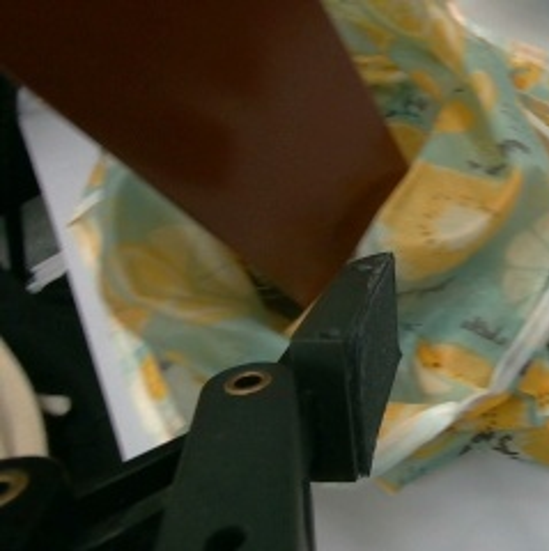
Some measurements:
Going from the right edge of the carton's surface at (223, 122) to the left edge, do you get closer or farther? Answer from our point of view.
Closer.
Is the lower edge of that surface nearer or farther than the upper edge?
Farther.
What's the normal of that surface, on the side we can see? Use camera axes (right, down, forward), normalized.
(0.34, 0.55, -0.76)
